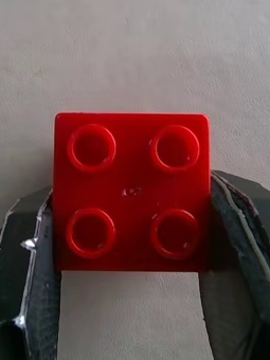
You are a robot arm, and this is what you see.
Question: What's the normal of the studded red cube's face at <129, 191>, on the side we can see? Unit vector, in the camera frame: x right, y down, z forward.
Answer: (0.04, -0.02, -1.00)

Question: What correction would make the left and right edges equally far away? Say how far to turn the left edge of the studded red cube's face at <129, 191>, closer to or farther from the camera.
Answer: Turn it farther from the camera by 2°

